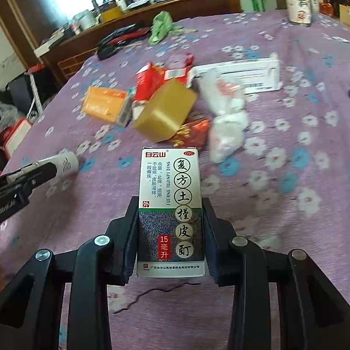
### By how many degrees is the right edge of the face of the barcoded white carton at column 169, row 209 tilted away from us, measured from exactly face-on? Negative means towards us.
0

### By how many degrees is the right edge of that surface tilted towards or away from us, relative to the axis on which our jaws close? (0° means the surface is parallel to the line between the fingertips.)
0°

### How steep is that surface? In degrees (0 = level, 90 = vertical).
21°

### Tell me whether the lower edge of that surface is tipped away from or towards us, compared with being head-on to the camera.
towards us

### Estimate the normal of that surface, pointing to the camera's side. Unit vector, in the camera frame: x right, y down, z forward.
(0.03, -0.38, -0.92)

